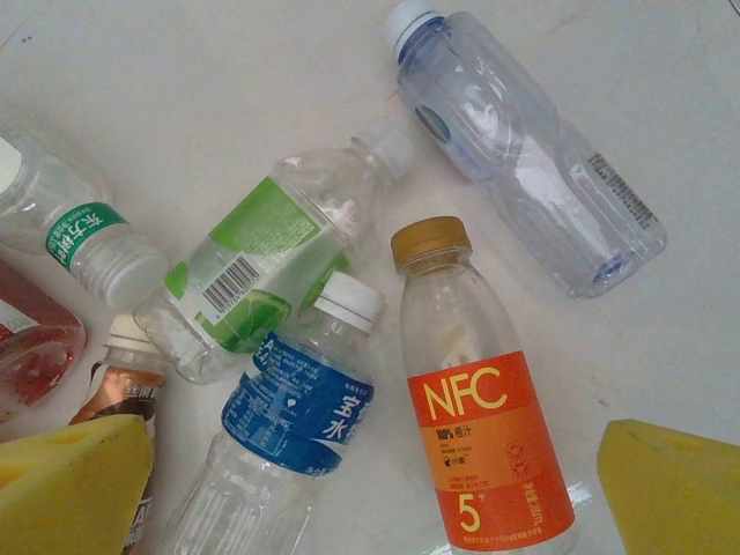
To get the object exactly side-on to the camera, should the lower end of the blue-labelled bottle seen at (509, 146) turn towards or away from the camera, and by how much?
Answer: turn it away from the camera by 13 deg
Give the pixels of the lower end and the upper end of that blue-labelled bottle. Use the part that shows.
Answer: (622, 280) and (393, 11)
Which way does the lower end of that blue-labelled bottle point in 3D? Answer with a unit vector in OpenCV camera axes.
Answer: (0.58, 0.80, -0.17)
